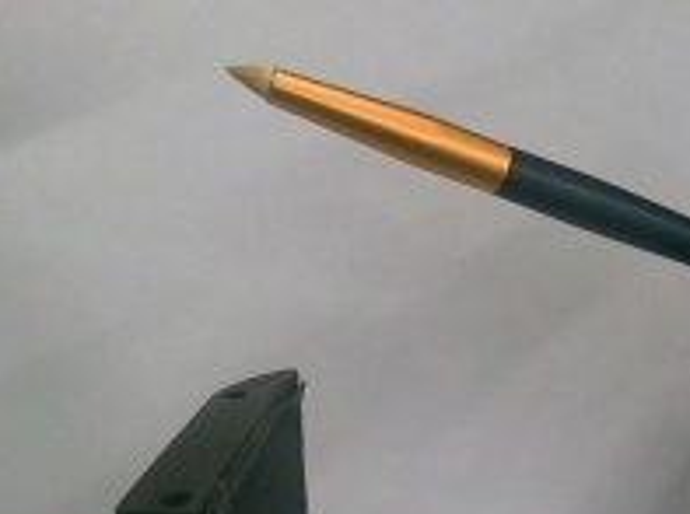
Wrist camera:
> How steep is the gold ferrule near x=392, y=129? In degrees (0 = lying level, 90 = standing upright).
2°
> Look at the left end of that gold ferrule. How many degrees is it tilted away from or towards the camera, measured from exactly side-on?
towards the camera by 14°
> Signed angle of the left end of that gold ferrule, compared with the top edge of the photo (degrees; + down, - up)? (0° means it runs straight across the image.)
-21
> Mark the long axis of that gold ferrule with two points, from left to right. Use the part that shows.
x=270, y=83 and x=507, y=173
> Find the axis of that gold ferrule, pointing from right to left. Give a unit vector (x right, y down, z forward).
(-0.94, -0.26, -0.23)
